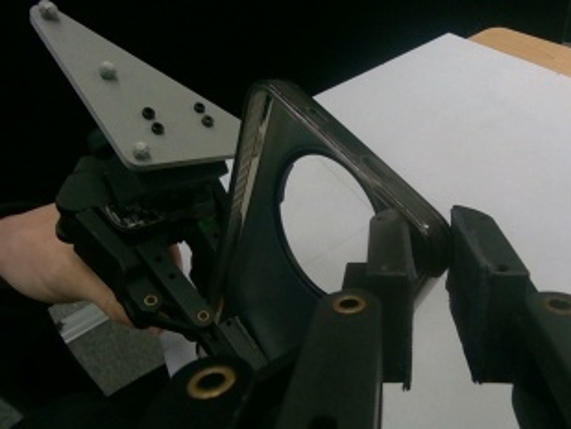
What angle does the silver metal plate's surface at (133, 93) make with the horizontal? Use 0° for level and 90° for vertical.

46°

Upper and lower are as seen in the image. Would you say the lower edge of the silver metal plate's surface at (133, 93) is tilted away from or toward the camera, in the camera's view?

toward

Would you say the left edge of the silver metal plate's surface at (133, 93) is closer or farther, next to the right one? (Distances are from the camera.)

closer

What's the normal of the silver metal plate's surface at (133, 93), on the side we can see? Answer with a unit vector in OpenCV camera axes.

[0.42, -0.48, -0.77]

